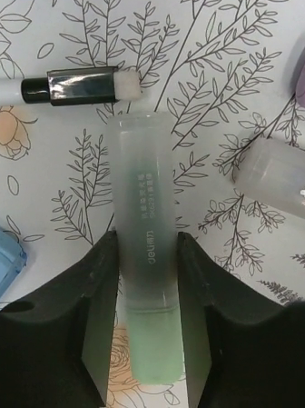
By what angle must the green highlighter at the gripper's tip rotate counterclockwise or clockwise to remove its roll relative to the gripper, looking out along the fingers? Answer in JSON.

{"turn": "CW", "degrees": 5}

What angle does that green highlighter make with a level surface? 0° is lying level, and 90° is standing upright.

7°

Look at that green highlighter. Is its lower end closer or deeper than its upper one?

Deeper

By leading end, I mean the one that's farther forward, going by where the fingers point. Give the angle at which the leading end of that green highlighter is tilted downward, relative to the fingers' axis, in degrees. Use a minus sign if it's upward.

-53

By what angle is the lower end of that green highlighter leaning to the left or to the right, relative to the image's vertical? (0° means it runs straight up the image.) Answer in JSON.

{"direction": "right", "degrees": 4}

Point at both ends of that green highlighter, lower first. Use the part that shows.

(158, 384) and (138, 112)

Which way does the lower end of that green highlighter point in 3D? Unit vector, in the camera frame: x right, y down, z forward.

x=0.07, y=0.97, z=0.25

